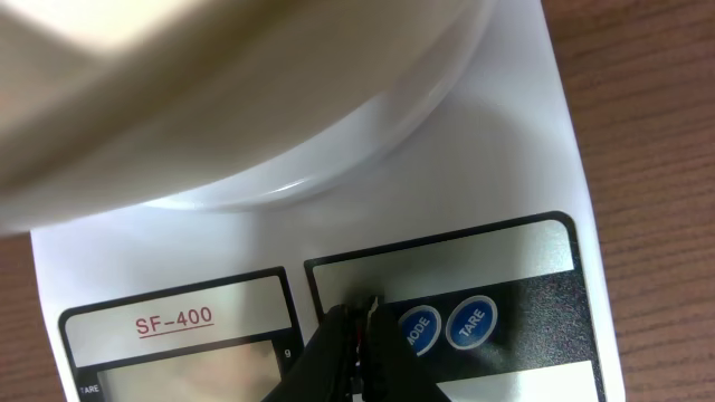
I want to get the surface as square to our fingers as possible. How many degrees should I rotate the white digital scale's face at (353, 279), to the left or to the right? Turn it right by 5 degrees
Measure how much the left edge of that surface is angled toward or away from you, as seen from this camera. Away by 6 degrees
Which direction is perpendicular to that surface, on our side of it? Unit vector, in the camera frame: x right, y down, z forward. [-0.10, 0.05, -0.99]
